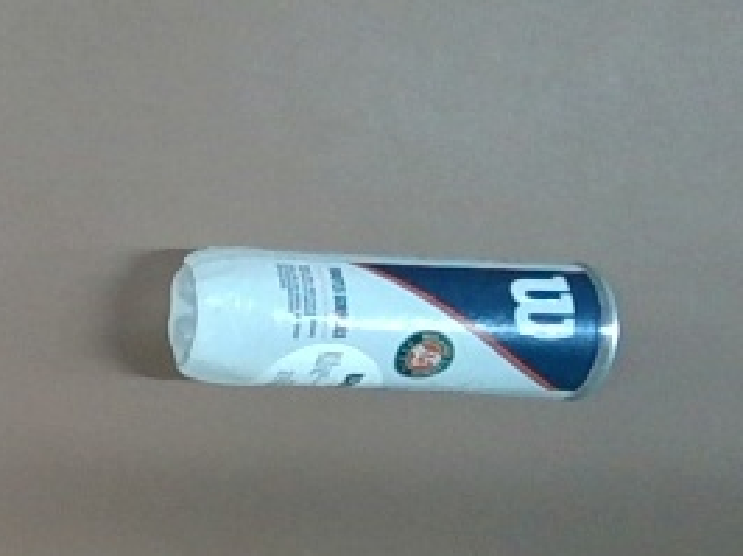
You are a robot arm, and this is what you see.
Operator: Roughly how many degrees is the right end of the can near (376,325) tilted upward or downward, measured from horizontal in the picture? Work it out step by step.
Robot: Ends: right (618,336); left (169,315)
Result: Down by 3°
